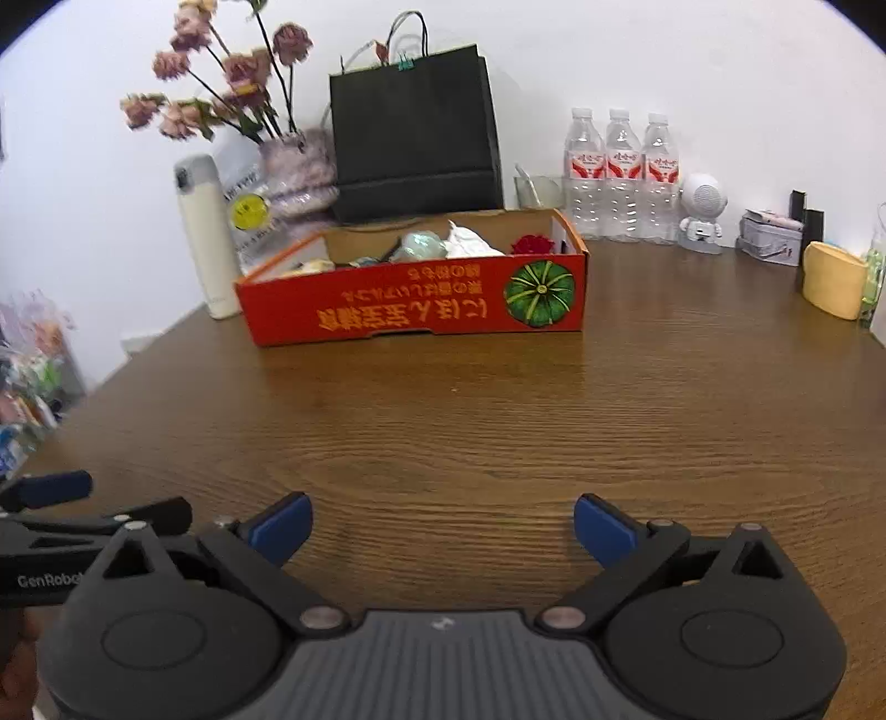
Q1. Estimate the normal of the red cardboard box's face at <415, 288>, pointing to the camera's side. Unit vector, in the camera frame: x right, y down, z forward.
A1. x=-0.13, y=0.53, z=-0.84

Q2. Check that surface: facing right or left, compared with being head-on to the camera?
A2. Left.

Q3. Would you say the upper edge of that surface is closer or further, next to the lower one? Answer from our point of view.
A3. Closer.

